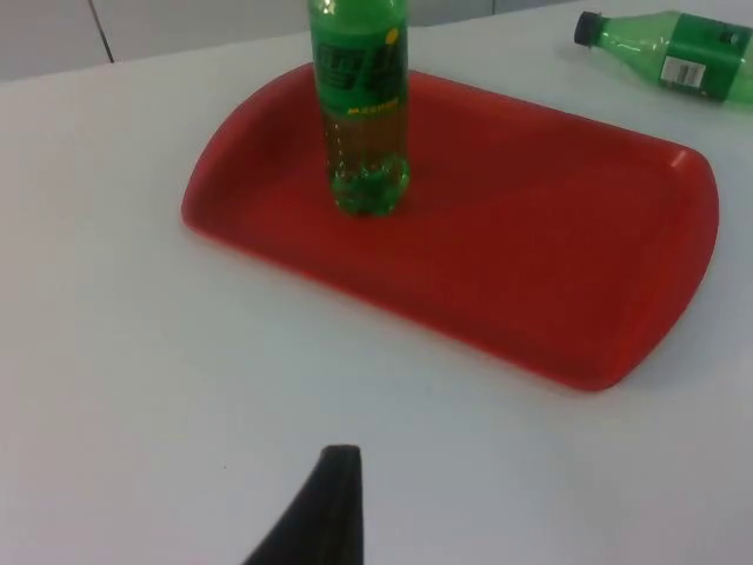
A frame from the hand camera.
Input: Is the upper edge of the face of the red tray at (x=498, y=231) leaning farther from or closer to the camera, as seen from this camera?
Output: farther from the camera
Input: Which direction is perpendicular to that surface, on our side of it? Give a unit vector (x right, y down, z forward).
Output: x=-0.03, y=-0.65, z=-0.76
